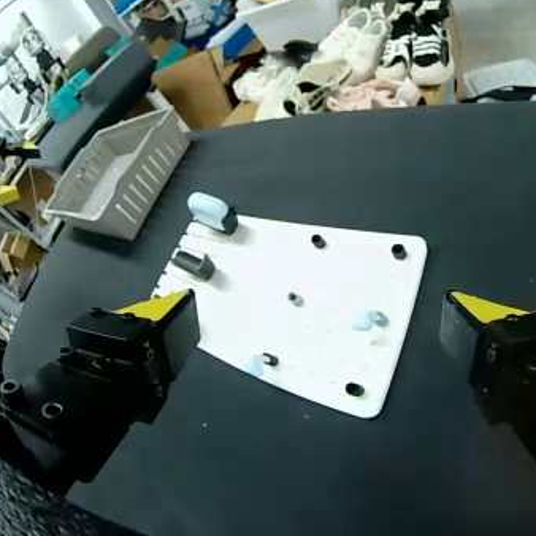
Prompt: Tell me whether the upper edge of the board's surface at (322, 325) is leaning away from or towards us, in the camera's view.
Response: away

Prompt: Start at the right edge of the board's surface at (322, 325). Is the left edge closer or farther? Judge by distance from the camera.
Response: farther

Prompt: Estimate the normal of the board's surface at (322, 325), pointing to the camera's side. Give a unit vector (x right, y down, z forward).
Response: [-0.50, -0.43, -0.75]

